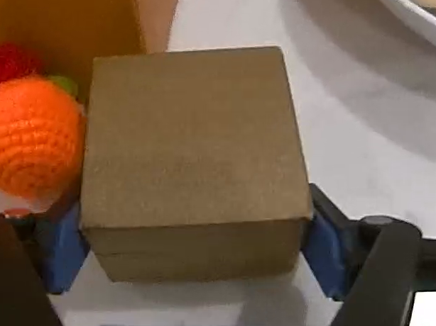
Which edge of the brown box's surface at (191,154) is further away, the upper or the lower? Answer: the upper edge
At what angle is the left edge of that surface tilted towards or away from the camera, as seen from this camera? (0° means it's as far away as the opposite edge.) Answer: 3 deg away from the camera
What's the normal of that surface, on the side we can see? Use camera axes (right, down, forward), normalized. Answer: (0.00, -0.48, -0.88)
